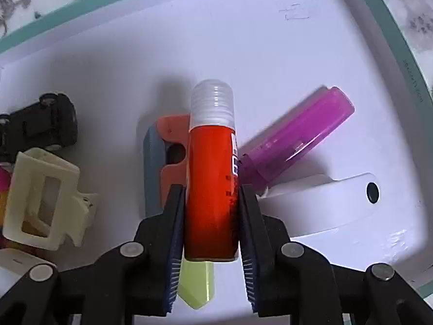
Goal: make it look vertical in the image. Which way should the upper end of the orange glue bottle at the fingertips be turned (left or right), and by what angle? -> 0 deg.
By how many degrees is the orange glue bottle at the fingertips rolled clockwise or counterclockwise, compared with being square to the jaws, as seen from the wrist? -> Clockwise by 1 deg.
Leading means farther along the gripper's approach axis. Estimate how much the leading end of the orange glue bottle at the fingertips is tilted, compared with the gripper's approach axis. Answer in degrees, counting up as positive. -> 49
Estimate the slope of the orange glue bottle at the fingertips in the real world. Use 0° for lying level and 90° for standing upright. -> 9 deg.
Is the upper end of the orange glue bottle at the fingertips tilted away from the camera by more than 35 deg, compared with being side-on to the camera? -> Nope.
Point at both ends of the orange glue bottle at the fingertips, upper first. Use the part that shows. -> (213, 79) and (212, 261)
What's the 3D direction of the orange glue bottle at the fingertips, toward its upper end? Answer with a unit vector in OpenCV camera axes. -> x=0.00, y=-0.96, z=0.30
